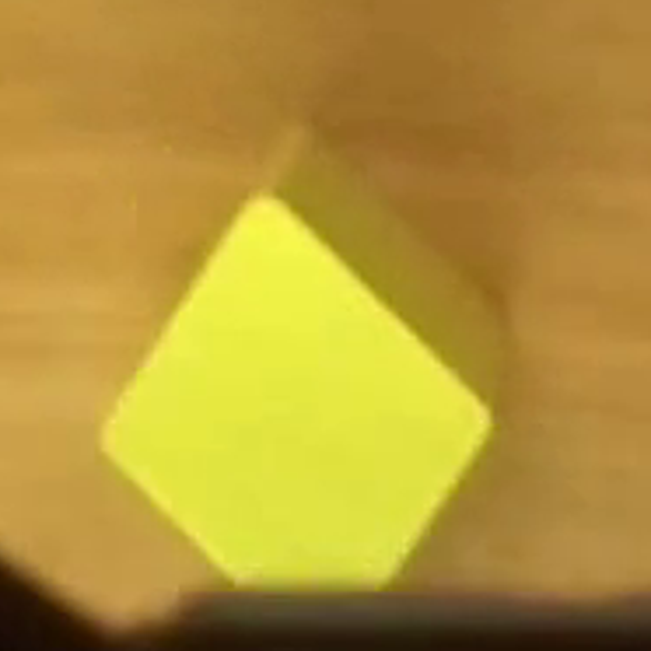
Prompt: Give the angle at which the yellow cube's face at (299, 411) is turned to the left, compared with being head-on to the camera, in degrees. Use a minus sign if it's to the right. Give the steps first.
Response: Normal (right, down, forward): (-0.10, 0.26, -0.96)
Result: 7

